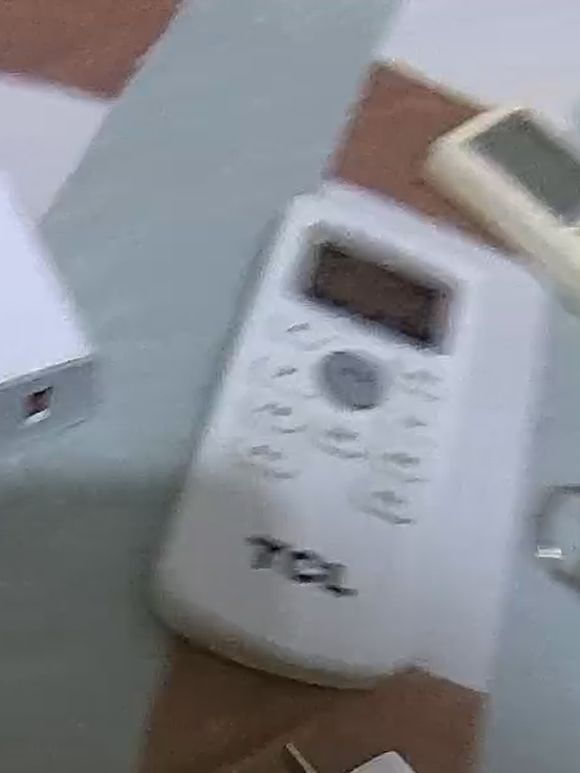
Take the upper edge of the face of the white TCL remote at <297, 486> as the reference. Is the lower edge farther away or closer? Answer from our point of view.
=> closer
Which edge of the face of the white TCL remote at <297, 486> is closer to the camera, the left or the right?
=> left
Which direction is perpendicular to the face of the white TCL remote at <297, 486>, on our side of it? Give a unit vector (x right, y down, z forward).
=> x=0.33, y=-0.51, z=-0.79
